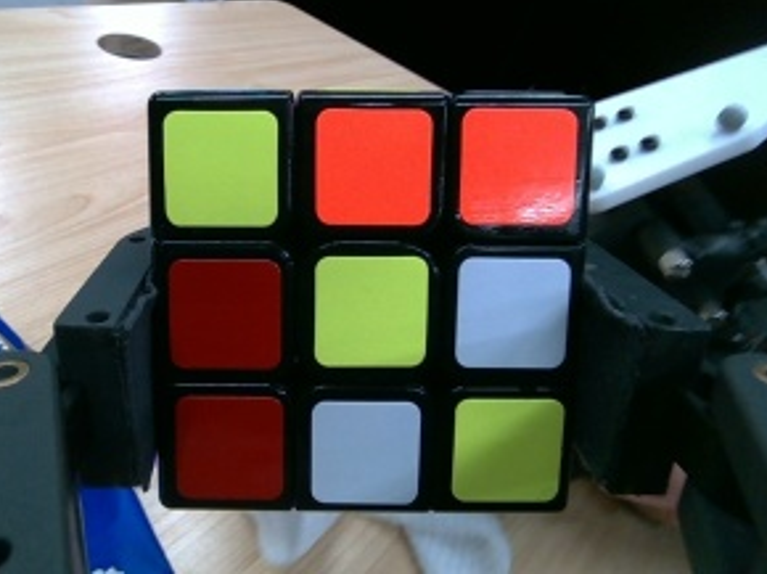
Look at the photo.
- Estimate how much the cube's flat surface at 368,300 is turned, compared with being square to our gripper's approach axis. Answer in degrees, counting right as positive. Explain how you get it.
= Normal (right, down, forward): x=0.12, y=0.13, z=-0.98
Fingers: x=-0.15, y=-0.35, z=0.92
Result: -2
